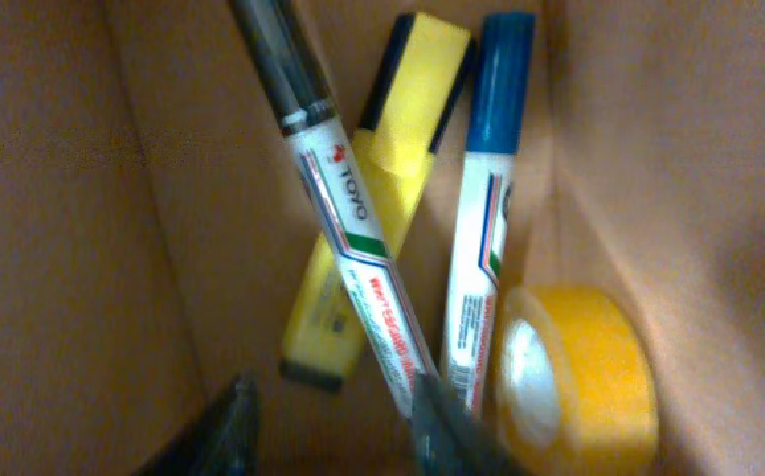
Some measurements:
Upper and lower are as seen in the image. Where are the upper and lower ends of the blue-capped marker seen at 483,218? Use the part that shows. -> 510,12 and 455,409
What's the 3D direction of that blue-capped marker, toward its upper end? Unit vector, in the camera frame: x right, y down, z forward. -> (0.09, -0.97, -0.21)
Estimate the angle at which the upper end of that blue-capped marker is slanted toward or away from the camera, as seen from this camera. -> toward by 10°
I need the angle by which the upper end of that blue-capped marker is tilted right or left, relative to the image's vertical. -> right by 8°
